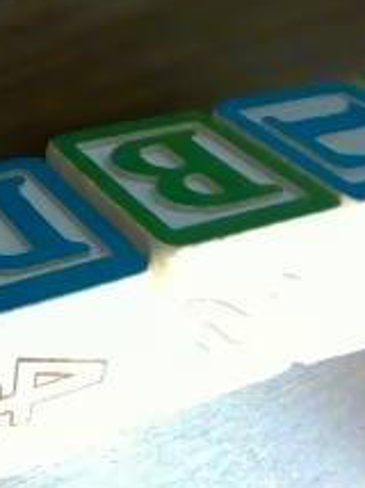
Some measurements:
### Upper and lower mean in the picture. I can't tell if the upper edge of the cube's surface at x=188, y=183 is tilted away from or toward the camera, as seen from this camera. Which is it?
Away

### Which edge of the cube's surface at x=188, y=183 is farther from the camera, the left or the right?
Right

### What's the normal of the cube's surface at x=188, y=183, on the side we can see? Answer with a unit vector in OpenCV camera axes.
[0.20, -0.79, -0.58]

